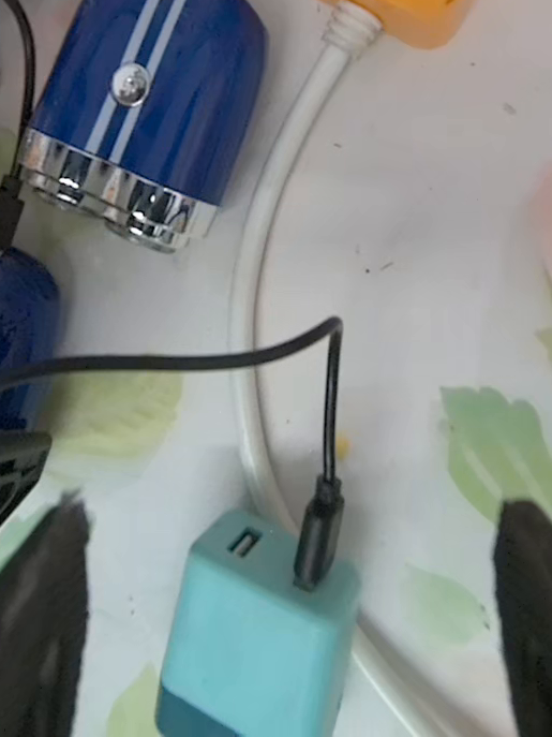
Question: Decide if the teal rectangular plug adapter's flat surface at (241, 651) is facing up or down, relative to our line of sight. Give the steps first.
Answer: Normal (right, down, forward): [-0.23, 0.15, -0.96]
Result: Down.

